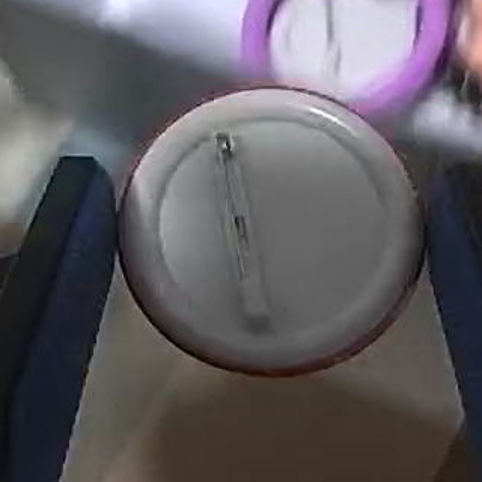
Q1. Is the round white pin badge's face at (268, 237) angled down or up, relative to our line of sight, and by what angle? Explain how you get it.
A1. Normal (right, down, forward): x=-0.05, y=-0.11, z=-0.99
Result: 7° up

